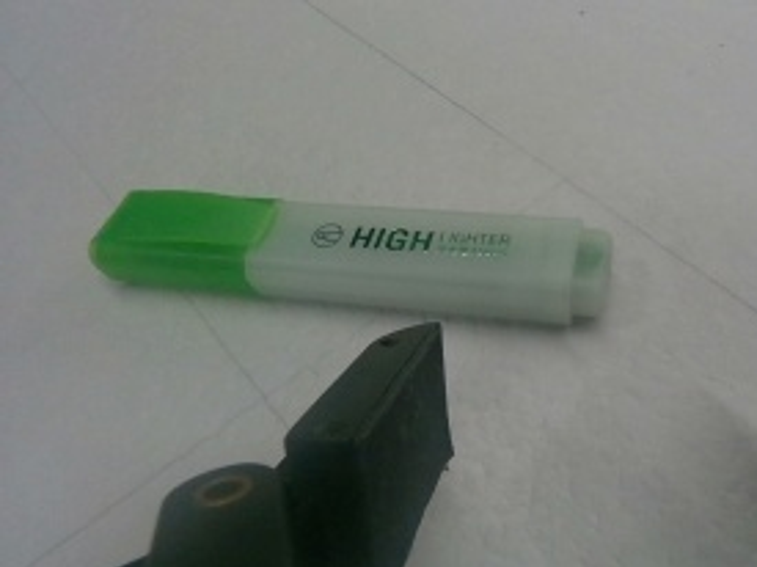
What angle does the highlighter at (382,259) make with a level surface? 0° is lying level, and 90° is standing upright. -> 1°.
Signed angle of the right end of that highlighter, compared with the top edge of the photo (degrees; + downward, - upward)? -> 6
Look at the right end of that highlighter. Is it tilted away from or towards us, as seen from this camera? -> Towards us.
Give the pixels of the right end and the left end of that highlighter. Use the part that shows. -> (609,282) and (89,230)
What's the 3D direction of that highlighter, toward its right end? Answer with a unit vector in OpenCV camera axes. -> (0.90, 0.09, -0.42)
